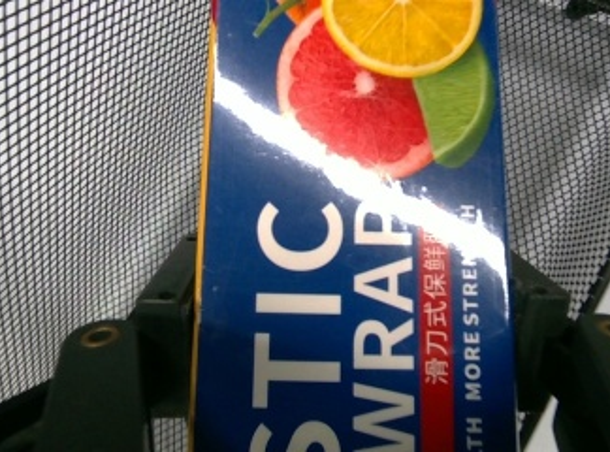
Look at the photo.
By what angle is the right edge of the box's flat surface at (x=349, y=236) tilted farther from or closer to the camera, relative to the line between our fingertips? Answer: 3 degrees closer
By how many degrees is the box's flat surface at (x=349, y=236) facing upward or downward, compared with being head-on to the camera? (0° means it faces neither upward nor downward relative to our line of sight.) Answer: 6 degrees up
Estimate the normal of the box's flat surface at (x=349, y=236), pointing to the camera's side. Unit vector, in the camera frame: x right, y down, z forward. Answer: x=-0.02, y=-0.13, z=-0.99
